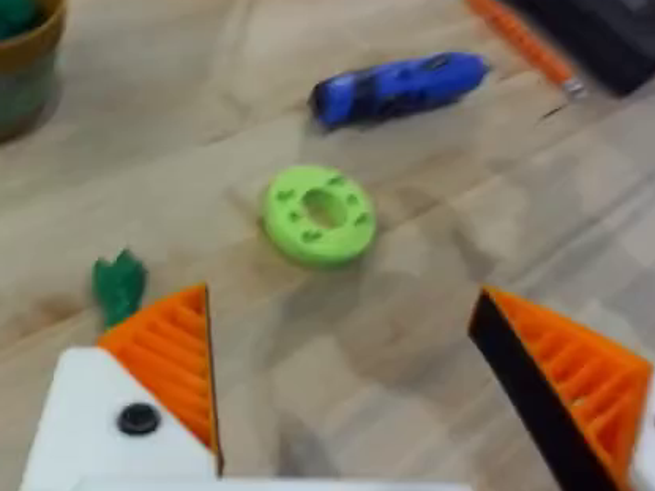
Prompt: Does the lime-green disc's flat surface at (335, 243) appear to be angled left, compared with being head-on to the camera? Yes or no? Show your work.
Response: Normal (right, down, forward): (0.42, -0.51, -0.75)
Result: no

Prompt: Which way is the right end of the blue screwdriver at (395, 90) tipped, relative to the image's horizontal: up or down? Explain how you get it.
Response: Ends: right (488, 69); left (311, 110)
Result: up

